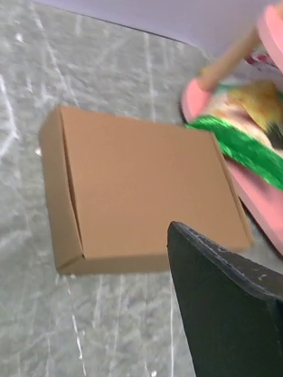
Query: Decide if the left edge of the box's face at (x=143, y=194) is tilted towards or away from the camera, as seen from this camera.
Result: Towards the camera.
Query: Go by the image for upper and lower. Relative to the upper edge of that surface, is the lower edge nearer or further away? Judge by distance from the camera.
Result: Nearer.
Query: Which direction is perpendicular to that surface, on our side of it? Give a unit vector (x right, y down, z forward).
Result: (0.58, -0.39, -0.71)
